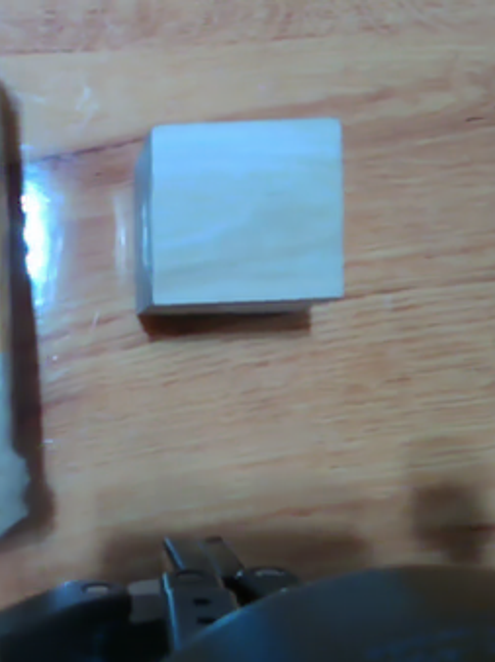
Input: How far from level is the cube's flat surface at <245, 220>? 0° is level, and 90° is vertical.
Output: 2°
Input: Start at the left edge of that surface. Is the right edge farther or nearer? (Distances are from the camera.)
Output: farther
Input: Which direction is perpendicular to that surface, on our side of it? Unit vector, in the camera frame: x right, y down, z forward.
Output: [0.24, -0.04, -0.97]
